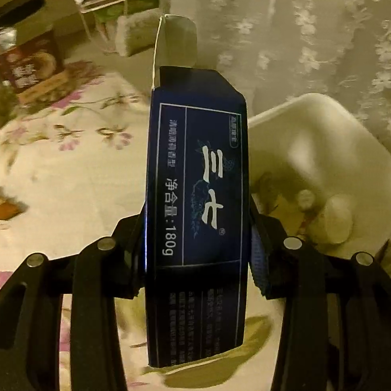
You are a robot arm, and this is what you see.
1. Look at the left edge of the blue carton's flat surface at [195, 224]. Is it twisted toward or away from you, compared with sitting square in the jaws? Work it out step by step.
Normal (right, down, forward): [0.27, 0.04, -0.96]
Line between the fingertips: [1.00, 0.00, 0.00]
Result: Toward me.
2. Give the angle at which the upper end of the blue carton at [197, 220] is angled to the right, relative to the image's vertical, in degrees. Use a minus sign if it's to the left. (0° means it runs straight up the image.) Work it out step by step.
Ends: upper [199, 66]; lower [195, 369]
Result: 1
